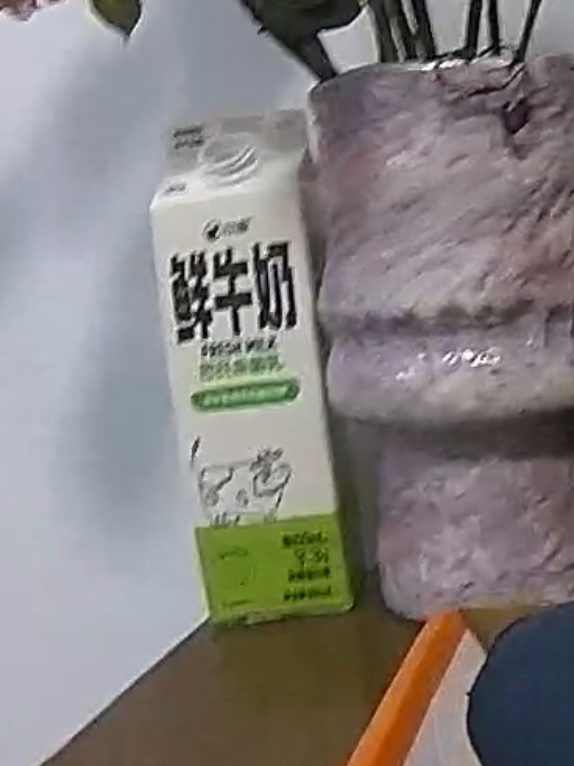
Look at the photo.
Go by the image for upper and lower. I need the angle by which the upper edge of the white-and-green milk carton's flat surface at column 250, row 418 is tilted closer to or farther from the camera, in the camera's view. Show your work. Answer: Normal (right, down, forward): (-0.19, 0.15, -0.97)
Result: closer by 11 degrees
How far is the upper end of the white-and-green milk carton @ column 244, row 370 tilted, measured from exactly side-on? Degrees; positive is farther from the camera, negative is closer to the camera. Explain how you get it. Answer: Ends: upper column 219, row 117; lower column 285, row 623
Axis, lower to upper (right, down, forward): (-0.14, -0.98, -0.12)
Result: -6
